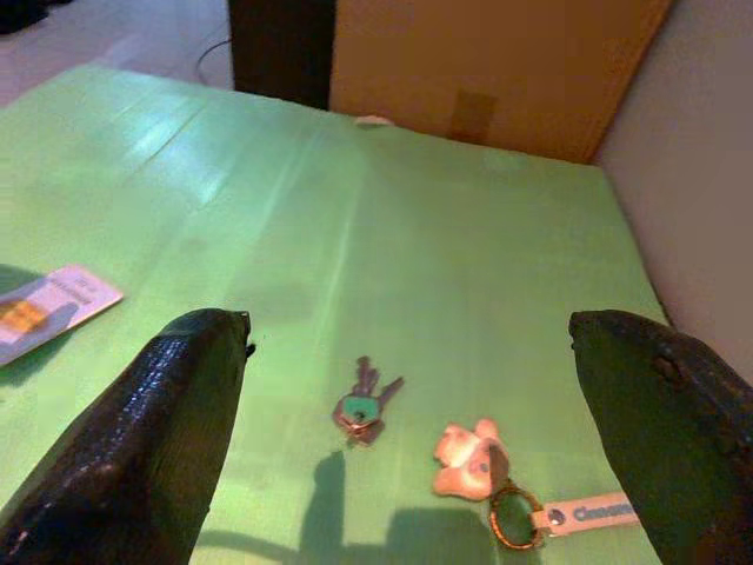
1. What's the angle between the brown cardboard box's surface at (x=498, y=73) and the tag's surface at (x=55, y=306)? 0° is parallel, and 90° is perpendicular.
88°
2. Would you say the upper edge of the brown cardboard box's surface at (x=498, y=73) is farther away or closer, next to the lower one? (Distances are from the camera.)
closer
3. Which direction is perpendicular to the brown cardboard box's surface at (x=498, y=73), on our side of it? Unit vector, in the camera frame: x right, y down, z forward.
[-0.09, 0.68, -0.73]
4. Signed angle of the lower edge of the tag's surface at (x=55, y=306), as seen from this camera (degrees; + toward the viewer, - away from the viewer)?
46
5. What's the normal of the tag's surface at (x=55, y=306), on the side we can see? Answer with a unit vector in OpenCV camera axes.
[0.20, -0.73, -0.65]
